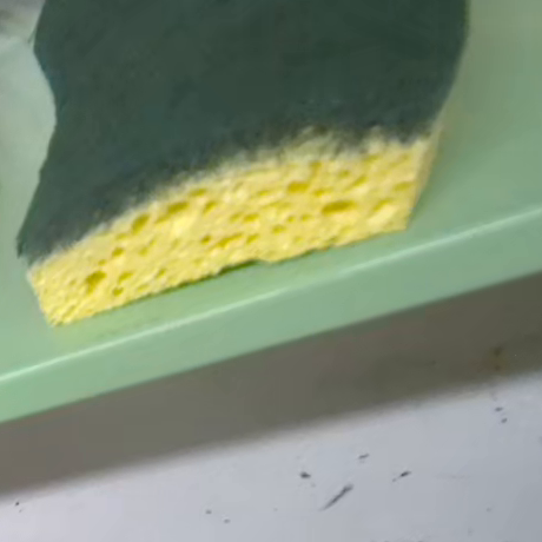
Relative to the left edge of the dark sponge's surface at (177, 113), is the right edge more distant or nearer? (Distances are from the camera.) nearer
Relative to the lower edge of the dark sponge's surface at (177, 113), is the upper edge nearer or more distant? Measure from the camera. more distant
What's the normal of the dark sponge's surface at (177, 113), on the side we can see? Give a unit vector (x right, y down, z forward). (-0.23, -0.70, -0.67)
